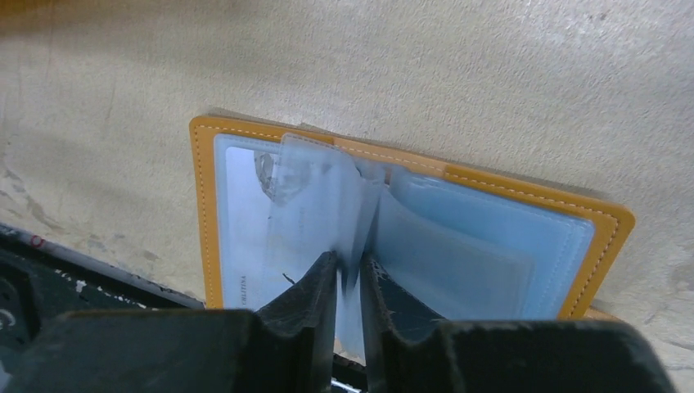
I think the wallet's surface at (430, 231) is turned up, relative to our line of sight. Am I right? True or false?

False

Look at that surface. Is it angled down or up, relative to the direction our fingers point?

Up

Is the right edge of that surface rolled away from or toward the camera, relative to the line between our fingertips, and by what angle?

Toward by 14°

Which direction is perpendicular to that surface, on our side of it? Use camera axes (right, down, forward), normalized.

x=-0.25, y=0.33, z=-0.91

